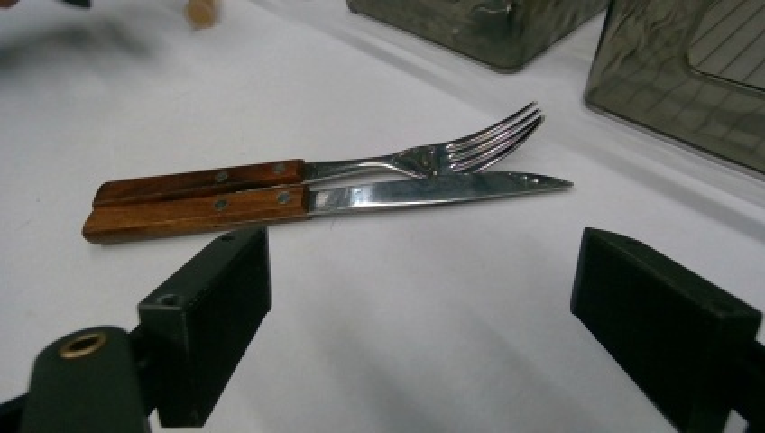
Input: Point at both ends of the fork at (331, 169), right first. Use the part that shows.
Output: (544, 147) and (90, 195)
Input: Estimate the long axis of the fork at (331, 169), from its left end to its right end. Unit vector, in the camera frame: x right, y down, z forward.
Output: x=0.99, y=-0.10, z=-0.01
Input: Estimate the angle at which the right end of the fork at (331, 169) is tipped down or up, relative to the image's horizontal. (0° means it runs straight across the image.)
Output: 6 deg up
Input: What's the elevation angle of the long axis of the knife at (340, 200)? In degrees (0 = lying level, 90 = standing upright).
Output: 4 deg
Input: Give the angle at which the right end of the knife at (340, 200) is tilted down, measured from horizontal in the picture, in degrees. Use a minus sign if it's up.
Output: -6
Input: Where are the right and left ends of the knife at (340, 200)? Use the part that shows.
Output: (570, 177) and (82, 227)
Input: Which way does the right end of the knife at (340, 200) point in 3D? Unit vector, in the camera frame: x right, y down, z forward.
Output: x=0.99, y=-0.10, z=0.00
